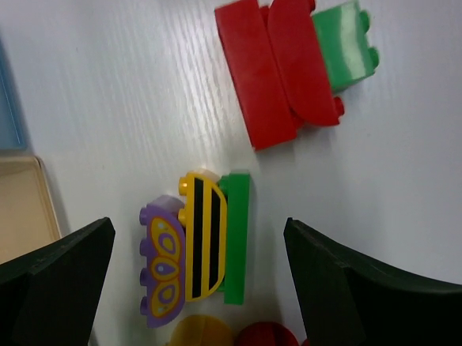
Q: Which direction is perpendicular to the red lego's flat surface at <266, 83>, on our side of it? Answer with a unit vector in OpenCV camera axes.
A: [-0.05, 0.08, -1.00]
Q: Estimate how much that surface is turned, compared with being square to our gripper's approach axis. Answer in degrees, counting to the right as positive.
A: -9
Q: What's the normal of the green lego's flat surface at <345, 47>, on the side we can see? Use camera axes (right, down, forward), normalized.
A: [-0.02, 0.09, -1.00]
